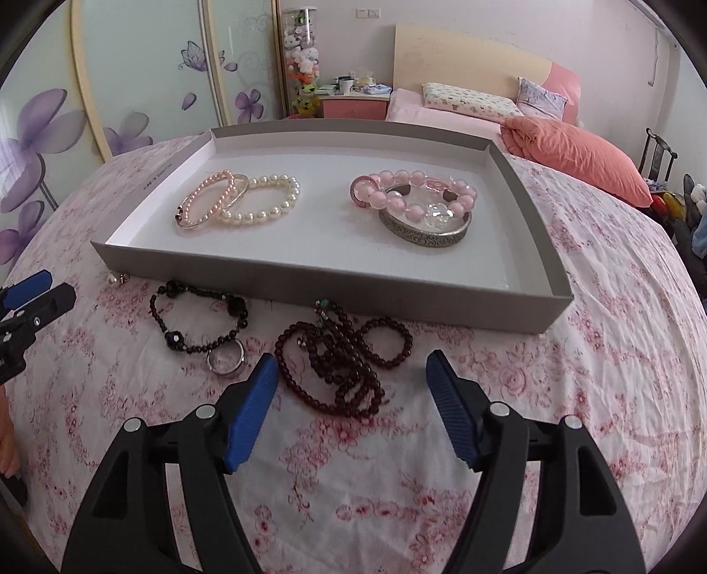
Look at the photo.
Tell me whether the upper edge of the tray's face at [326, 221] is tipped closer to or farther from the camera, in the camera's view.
Farther
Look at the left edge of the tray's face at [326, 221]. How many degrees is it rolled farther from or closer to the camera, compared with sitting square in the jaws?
Farther by 1 degree
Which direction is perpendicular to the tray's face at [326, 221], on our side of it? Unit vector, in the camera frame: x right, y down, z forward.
(-0.01, -0.60, -0.80)
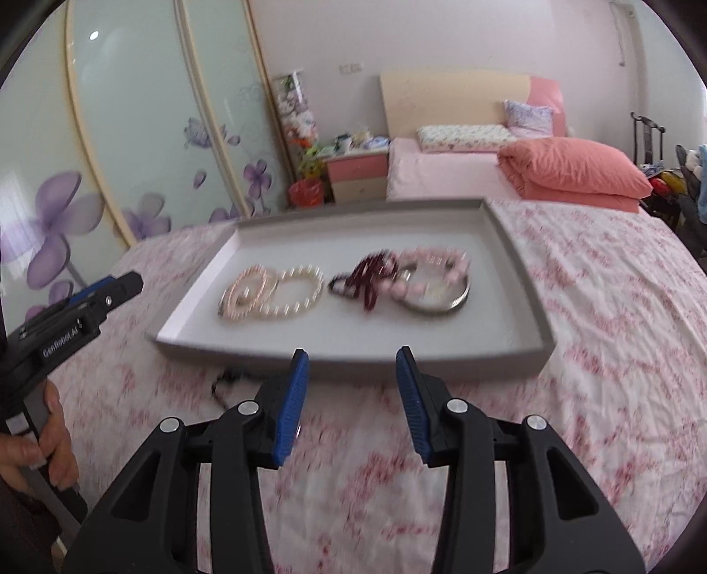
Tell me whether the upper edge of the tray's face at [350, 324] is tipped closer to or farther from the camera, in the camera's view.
Farther
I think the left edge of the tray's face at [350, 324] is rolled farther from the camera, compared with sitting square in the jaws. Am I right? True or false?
True
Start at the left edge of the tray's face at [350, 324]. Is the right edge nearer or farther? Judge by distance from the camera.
Nearer
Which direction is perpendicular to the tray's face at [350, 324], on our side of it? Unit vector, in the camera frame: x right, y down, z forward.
(-0.18, -0.73, -0.66)
